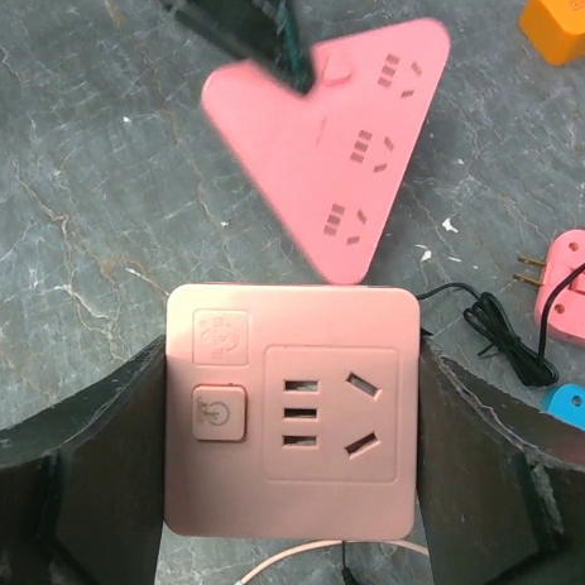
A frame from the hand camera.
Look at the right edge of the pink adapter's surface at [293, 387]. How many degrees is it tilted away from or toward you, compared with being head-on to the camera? 1° toward me
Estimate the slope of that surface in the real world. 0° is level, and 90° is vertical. 12°
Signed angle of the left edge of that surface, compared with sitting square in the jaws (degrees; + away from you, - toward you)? 1
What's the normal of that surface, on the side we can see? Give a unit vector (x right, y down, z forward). [-0.02, -0.08, -1.00]
